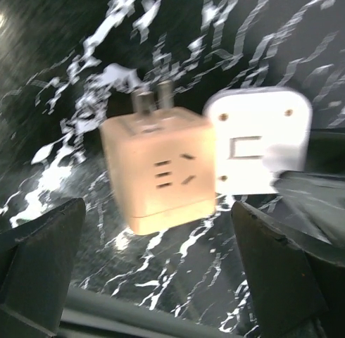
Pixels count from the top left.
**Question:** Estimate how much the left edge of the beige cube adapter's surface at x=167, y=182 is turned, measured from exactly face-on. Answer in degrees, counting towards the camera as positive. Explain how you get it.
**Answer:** Normal (right, down, forward): x=0.35, y=0.36, z=-0.87
Result: 21

